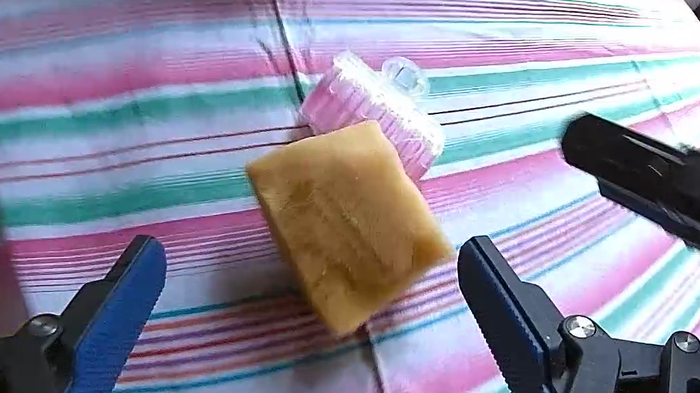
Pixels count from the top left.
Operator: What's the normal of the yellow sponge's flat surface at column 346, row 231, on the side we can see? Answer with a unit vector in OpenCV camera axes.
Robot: x=0.15, y=-0.03, z=-0.99
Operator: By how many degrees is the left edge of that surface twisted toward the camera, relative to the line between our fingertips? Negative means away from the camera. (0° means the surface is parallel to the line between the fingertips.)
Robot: 3
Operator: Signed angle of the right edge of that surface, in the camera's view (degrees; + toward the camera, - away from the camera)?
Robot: -8
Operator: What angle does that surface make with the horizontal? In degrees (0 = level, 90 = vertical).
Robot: 21°
